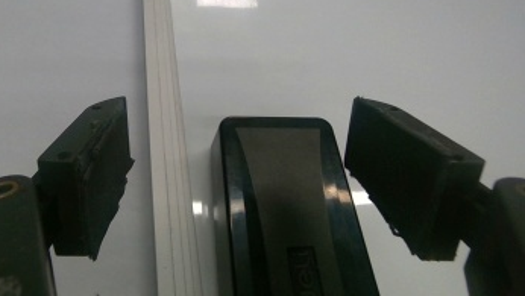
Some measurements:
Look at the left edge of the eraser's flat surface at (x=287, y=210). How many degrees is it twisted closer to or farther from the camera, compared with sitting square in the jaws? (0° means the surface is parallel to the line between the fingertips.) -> 6 degrees closer to the camera
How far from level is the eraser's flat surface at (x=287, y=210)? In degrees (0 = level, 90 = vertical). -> 1 degree
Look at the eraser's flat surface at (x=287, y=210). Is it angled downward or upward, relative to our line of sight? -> upward
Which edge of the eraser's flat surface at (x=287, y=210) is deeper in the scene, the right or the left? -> the right edge
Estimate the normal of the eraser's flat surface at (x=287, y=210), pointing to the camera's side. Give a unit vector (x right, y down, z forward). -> [0.25, -0.44, -0.86]
